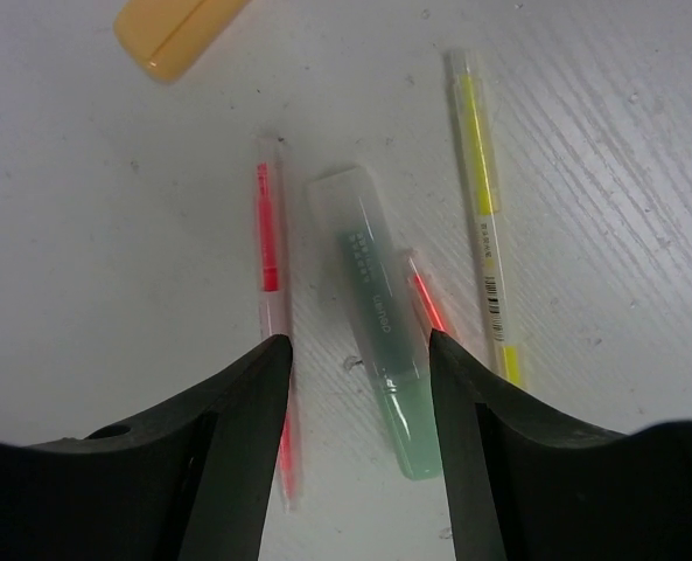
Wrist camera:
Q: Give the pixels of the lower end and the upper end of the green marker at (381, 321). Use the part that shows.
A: (428, 478) and (337, 173)
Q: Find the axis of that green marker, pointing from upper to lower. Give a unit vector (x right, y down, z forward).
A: (0.29, 0.94, 0.17)
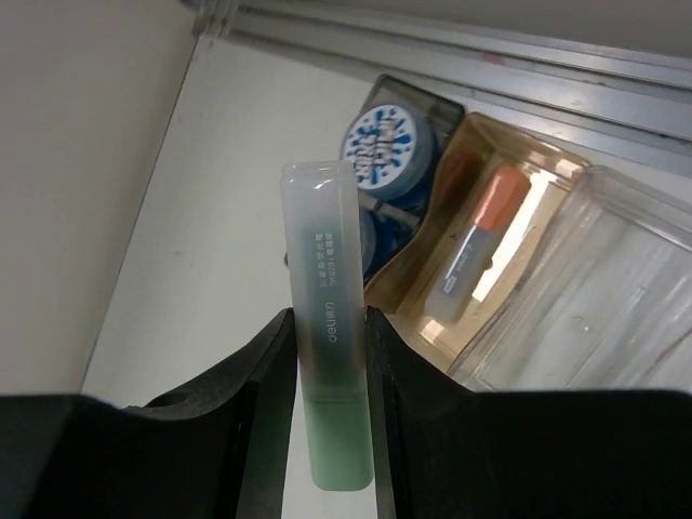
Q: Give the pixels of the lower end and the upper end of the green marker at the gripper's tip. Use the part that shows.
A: (342, 492) and (317, 162)
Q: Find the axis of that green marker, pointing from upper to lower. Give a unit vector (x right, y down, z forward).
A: (0.06, 0.98, 0.20)
